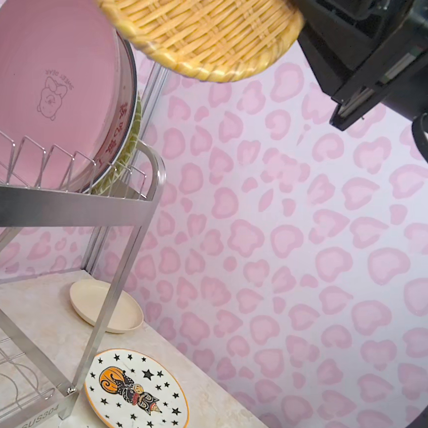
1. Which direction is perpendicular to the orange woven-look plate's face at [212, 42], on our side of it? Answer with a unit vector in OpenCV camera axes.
x=0.46, y=-0.32, z=-0.83
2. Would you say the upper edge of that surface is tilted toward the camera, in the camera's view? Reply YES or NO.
NO
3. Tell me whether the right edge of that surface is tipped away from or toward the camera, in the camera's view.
Away from the camera
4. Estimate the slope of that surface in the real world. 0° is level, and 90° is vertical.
52 deg
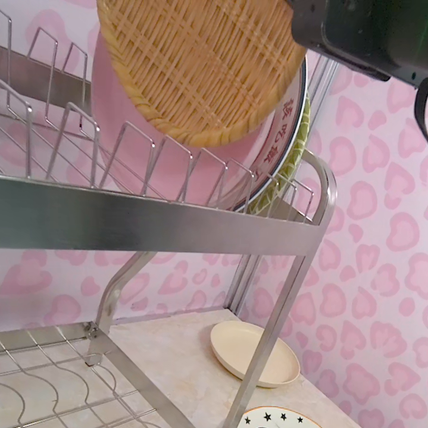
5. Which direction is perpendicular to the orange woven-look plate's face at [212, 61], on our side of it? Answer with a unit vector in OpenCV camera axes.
x=-0.58, y=-0.03, z=-0.82
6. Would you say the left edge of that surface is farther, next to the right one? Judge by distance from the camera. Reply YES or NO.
YES
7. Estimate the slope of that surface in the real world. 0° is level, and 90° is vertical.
88 deg
